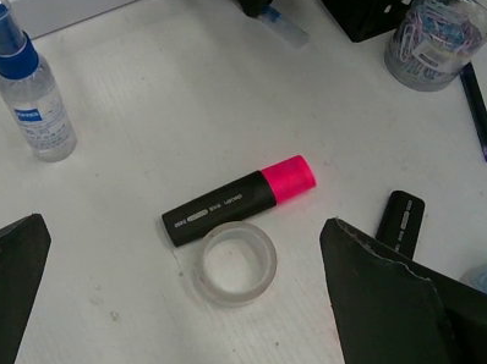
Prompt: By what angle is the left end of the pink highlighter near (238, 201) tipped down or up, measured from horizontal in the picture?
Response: down by 24 degrees

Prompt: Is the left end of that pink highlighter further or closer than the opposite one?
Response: closer

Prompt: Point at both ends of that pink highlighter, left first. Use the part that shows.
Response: (166, 233) and (311, 169)

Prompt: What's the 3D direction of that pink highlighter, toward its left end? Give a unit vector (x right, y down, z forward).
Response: (-0.88, 0.38, -0.27)

